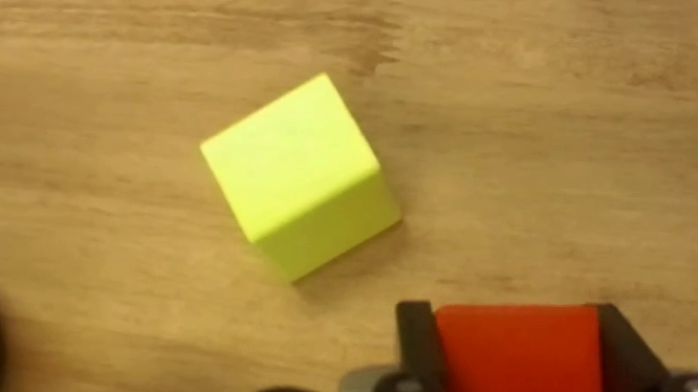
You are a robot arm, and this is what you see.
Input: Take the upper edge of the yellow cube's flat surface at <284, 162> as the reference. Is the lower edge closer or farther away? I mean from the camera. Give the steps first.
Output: Normal (right, down, forward): (-0.18, -0.30, -0.94)
Result: closer
